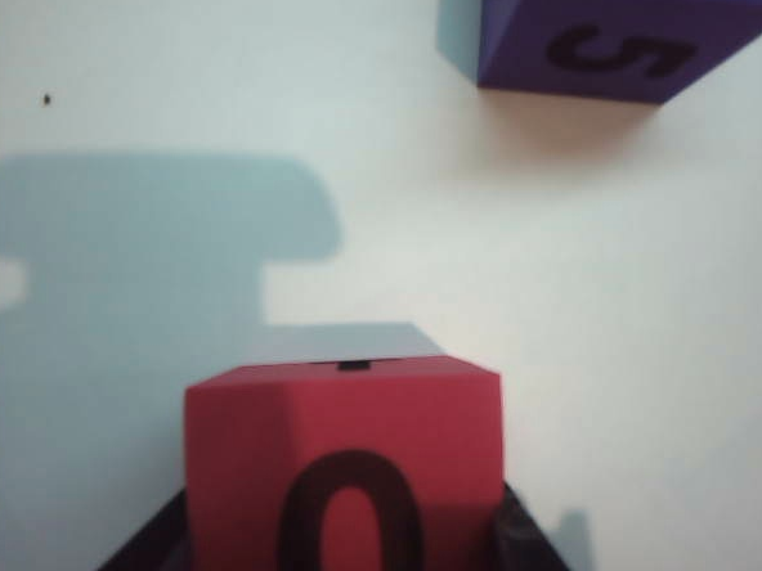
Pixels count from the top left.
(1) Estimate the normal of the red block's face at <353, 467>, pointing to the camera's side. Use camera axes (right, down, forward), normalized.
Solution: x=0.04, y=-0.04, z=-1.00
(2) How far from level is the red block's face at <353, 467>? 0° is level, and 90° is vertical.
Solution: 1°
